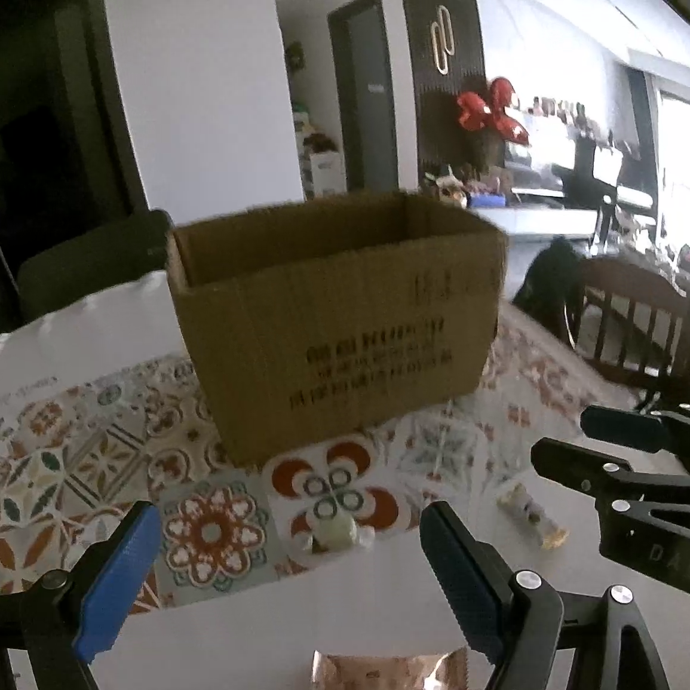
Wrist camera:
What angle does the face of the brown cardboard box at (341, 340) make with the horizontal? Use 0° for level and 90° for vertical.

89 degrees

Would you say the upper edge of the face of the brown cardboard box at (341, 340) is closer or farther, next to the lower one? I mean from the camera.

closer

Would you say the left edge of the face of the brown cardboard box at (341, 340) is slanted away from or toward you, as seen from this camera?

toward me

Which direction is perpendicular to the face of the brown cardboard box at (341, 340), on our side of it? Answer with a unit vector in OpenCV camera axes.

x=0.38, y=0.55, z=-0.74

